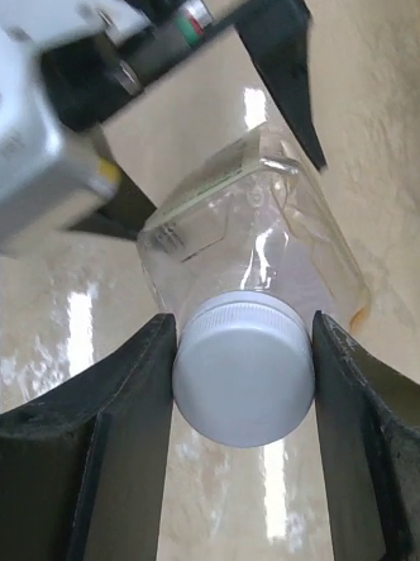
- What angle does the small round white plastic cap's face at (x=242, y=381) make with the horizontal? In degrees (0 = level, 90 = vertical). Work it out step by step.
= Normal (right, down, forward): [-0.06, 0.31, -0.95]
Up: [0.03, -0.07, -1.00]
Result: 23°.
